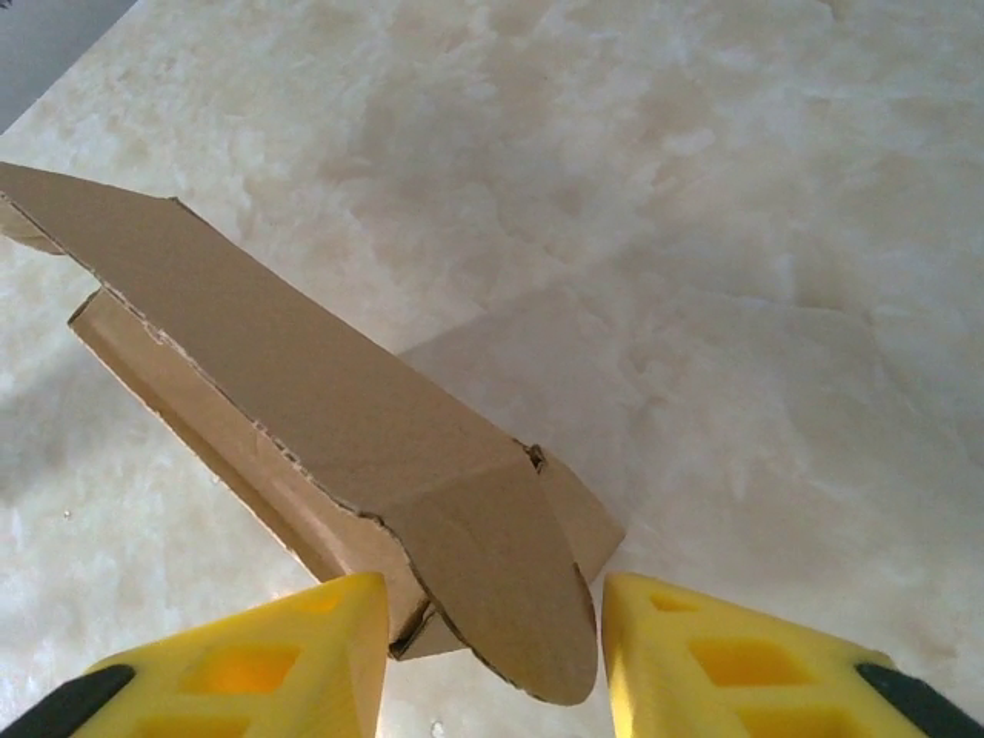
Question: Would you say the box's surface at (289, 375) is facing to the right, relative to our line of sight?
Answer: yes

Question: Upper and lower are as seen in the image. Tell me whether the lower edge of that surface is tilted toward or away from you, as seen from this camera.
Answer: toward me

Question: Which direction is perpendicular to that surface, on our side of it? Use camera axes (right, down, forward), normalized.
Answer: x=0.40, y=-0.87, z=-0.29

